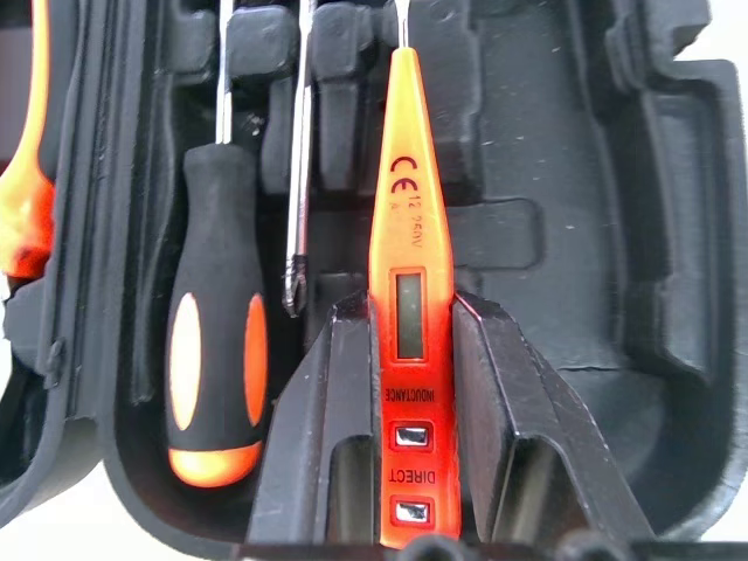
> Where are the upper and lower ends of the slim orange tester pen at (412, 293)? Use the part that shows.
(404, 46) and (420, 546)
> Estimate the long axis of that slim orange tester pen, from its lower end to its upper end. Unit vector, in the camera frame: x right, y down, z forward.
[-0.02, -0.99, 0.10]
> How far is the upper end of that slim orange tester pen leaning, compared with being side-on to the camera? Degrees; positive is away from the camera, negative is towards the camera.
5
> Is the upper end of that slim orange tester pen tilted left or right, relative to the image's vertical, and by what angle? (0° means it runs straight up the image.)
left by 2°
